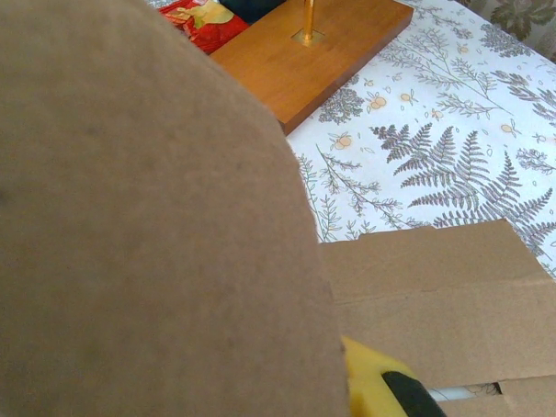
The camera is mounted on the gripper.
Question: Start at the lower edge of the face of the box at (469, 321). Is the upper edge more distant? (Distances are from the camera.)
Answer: yes

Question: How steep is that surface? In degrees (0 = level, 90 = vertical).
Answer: 7°

